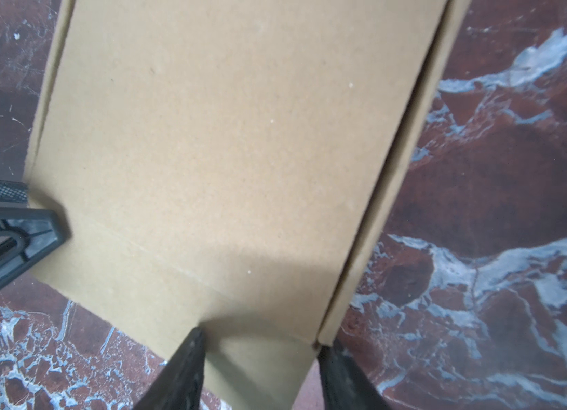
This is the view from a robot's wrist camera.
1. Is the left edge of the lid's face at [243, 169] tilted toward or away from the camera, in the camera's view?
away from the camera
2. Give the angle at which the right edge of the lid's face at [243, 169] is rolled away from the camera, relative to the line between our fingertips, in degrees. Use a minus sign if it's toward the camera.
-17
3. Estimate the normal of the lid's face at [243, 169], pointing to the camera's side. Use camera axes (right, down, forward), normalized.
[-0.18, 0.06, -0.98]
